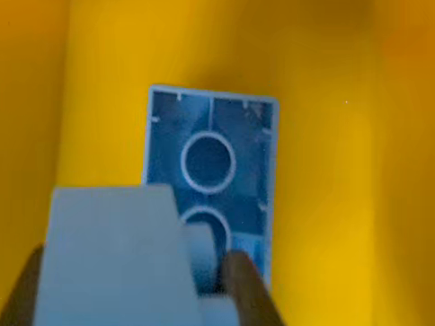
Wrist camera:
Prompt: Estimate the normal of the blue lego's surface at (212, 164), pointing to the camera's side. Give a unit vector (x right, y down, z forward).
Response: (-0.09, 0.22, -0.97)

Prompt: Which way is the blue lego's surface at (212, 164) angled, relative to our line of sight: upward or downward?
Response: downward

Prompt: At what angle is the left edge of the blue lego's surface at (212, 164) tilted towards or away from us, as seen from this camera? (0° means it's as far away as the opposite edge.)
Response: 6 degrees away from us

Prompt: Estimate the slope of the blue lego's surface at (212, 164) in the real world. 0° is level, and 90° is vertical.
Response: 6 degrees

